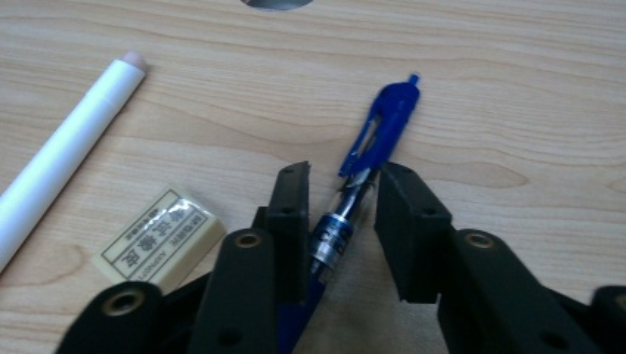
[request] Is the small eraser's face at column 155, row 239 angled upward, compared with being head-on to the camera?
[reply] yes
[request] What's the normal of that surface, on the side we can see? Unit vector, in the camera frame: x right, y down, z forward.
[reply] x=0.03, y=-0.47, z=-0.88
